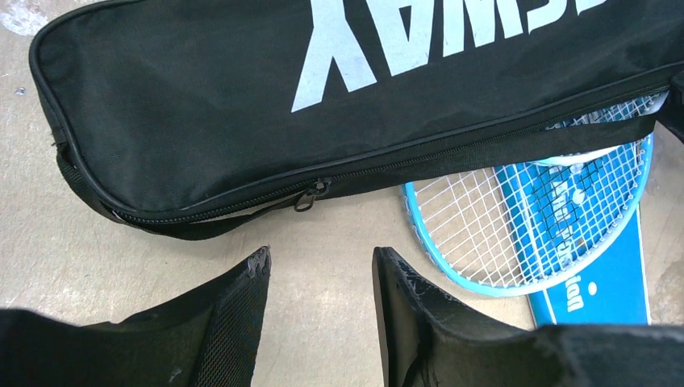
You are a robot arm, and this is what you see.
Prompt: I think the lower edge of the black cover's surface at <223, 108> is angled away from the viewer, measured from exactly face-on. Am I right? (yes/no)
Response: No.

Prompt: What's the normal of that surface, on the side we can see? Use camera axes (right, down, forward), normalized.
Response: (0.19, -0.08, -0.98)

